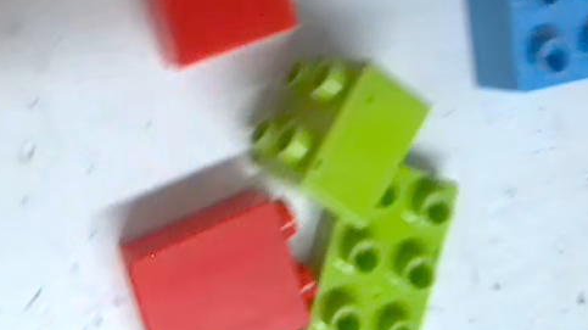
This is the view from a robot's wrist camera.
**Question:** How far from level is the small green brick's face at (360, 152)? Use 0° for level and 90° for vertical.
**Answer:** 1 degree

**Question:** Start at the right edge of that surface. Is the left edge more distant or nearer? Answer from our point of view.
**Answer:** nearer

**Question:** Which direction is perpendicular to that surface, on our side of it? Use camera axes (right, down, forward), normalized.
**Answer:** [0.38, 0.14, -0.91]

